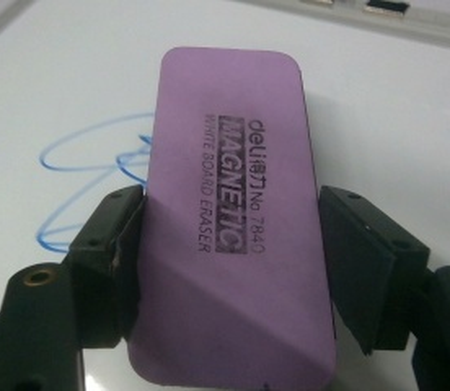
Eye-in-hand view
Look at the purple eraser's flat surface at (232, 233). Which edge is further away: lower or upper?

upper

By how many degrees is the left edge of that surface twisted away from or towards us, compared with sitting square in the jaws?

away by 1 degree

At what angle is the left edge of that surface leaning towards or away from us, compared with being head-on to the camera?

towards by 5 degrees

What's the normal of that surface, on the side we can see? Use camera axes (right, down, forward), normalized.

[0.07, -0.40, -0.91]

